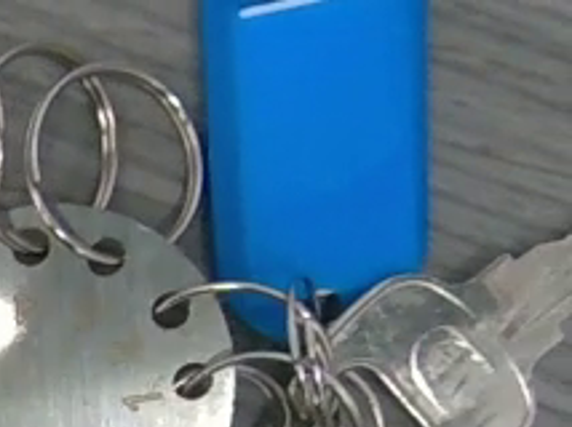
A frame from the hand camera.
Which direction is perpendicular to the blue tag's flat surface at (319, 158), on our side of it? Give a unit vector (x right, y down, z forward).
x=0.24, y=-0.11, z=-0.96
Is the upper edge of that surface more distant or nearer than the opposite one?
more distant
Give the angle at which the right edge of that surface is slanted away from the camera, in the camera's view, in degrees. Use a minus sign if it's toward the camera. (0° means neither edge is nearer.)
15
